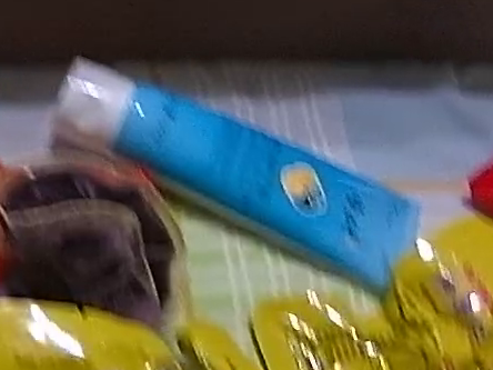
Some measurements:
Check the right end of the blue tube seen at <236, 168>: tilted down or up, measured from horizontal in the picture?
Down.
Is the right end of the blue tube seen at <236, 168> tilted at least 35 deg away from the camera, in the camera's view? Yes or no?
No.
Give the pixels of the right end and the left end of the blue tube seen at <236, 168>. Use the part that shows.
<406, 257> and <63, 85>
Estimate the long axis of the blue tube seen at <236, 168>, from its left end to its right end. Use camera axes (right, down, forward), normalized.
(0.87, 0.43, 0.24)
